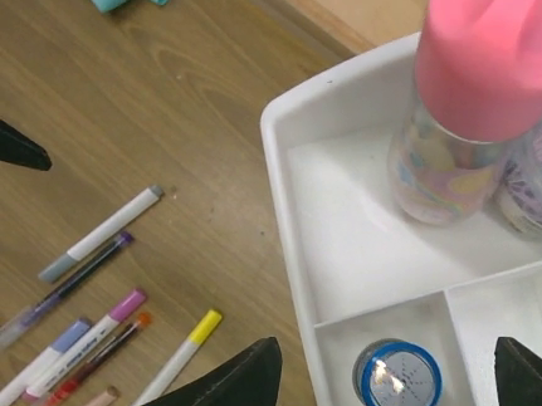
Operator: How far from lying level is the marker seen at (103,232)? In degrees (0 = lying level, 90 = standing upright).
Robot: 0°
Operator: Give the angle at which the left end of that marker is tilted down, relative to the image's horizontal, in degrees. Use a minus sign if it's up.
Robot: 38
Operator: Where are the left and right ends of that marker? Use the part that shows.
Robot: (42,280) and (160,187)
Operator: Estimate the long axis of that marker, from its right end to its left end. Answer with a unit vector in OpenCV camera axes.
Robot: [-0.77, 0.64, -0.04]
